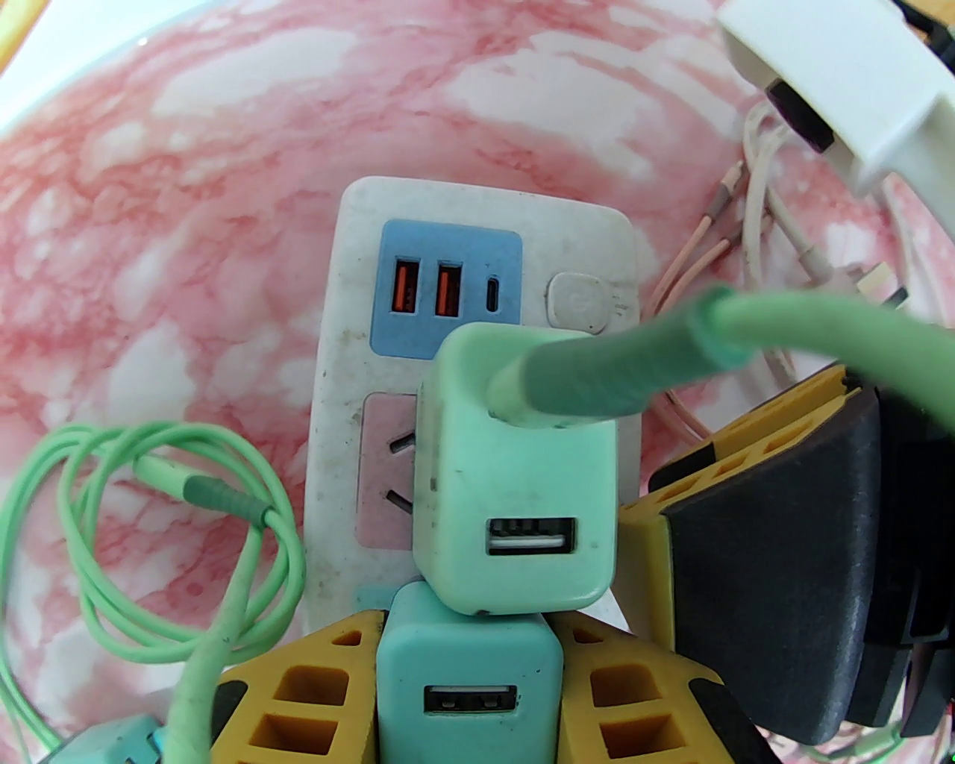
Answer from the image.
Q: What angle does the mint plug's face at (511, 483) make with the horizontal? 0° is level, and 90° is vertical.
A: 2°
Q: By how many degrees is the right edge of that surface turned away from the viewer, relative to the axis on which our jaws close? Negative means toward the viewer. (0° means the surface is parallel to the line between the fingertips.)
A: 4
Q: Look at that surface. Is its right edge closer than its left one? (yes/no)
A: no
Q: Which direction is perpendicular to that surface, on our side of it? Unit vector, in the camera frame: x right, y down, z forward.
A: x=0.15, y=-0.21, z=-0.96
